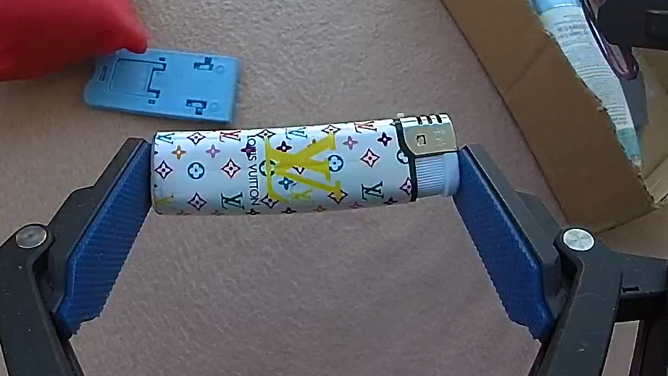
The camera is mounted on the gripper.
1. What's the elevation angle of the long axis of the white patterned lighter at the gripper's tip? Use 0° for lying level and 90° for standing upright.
10°
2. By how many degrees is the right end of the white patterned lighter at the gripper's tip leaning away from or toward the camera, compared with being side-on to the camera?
0°
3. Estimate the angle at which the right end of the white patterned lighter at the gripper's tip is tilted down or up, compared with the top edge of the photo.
Up by 4°
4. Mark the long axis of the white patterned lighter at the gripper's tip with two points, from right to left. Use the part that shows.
457,152 and 149,176
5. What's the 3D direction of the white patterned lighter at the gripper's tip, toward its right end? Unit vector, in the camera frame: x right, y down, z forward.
x=0.99, y=-0.09, z=0.06
